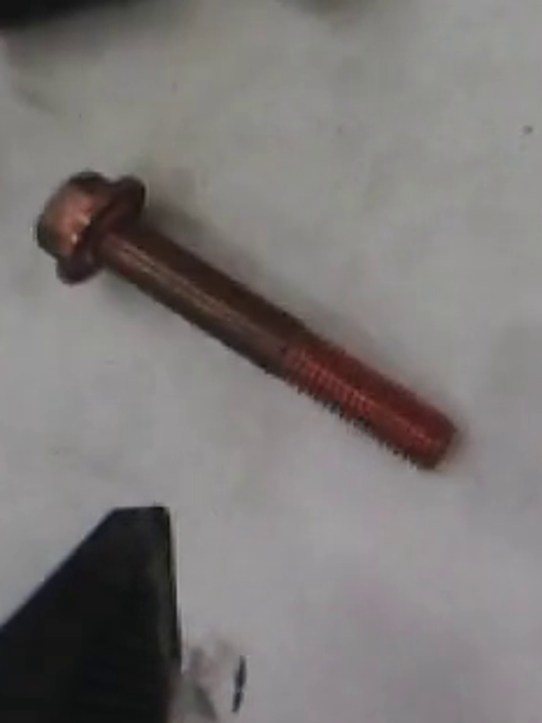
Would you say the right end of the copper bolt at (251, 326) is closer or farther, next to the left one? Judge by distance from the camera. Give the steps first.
Ends: right (446, 452); left (51, 197)
Axis, left to right (right, down, forward): x=0.83, y=0.54, z=-0.16
Result: closer
